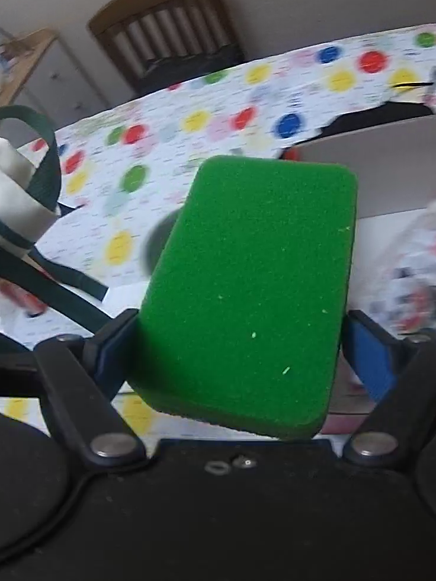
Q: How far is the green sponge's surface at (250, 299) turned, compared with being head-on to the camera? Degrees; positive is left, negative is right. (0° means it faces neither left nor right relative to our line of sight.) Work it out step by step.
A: Normal (right, down, forward): (-0.16, -0.38, -0.91)
Result: 6
